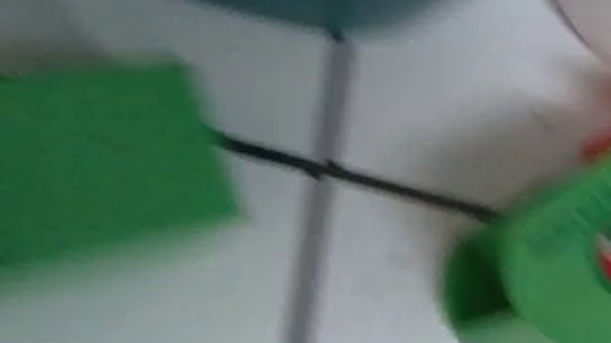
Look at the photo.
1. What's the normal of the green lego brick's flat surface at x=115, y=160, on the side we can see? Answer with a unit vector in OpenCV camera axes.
(0.34, -0.29, -0.89)
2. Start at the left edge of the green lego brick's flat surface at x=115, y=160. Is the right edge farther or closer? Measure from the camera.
farther
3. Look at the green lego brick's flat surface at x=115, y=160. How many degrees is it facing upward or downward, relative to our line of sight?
18° upward
